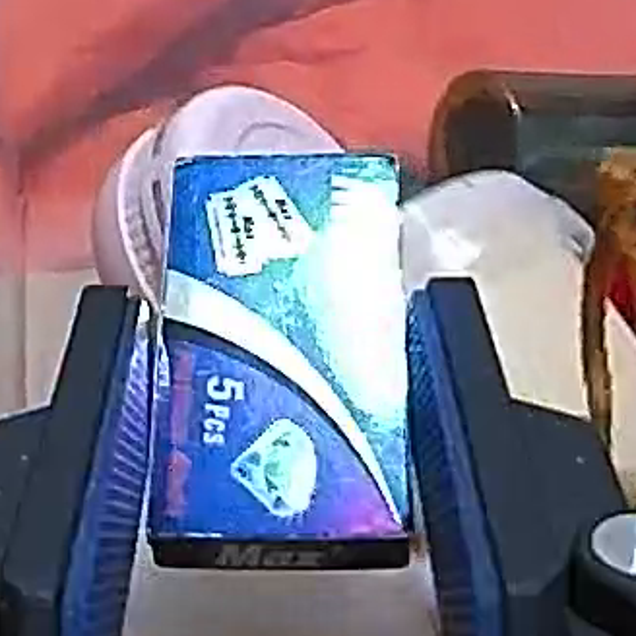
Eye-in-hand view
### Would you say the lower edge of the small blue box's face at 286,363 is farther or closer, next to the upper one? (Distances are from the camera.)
closer

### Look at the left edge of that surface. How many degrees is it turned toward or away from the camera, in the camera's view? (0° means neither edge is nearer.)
6 degrees away

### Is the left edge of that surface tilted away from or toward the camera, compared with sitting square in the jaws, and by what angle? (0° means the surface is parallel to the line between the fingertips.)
6 degrees away

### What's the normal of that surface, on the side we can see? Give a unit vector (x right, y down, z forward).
x=-0.08, y=-0.44, z=-0.90

